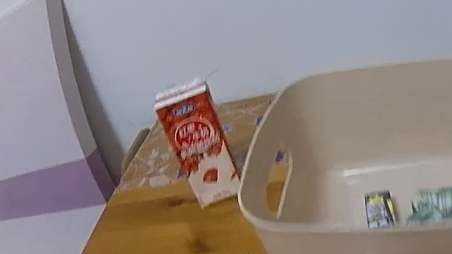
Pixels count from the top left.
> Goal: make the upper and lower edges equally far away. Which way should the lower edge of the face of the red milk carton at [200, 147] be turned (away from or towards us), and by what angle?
Turn it 29° towards us.
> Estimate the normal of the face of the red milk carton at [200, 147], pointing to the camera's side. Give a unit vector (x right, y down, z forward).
[0.10, 0.44, -0.89]
